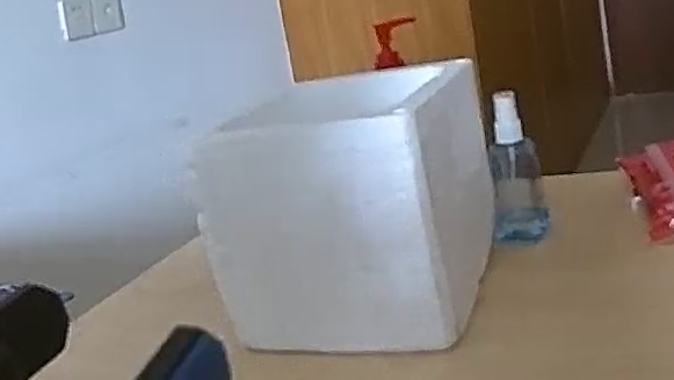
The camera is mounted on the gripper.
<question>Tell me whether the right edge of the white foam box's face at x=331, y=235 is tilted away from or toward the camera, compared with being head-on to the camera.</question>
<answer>Toward</answer>
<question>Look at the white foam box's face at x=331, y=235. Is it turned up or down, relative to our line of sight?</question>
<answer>Down</answer>
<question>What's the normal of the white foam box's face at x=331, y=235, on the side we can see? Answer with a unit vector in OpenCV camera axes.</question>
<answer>(-0.37, 0.35, -0.86)</answer>
